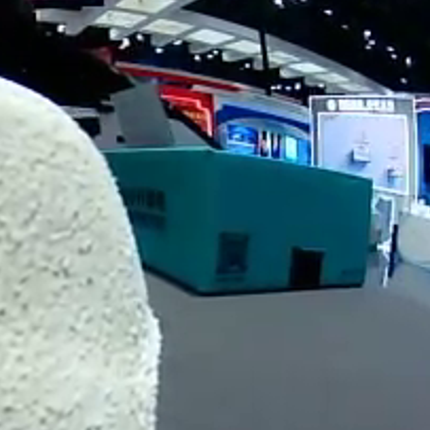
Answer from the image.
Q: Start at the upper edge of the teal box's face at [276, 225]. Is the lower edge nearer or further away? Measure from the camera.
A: Further away
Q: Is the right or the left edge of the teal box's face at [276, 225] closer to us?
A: The left edge
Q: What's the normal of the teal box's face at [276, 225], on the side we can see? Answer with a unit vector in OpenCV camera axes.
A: [0.59, 0.13, -0.79]
